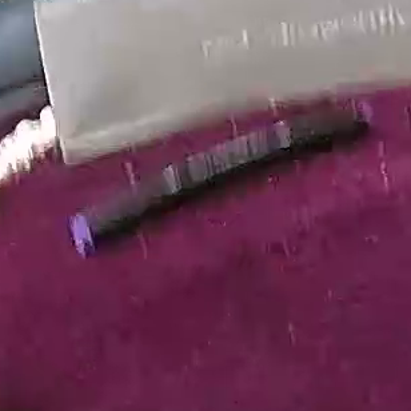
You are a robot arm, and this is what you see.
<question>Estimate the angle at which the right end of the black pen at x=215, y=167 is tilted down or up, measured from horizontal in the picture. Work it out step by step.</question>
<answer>Ends: right x=365, y=111; left x=72, y=239
Result: up by 24°</answer>
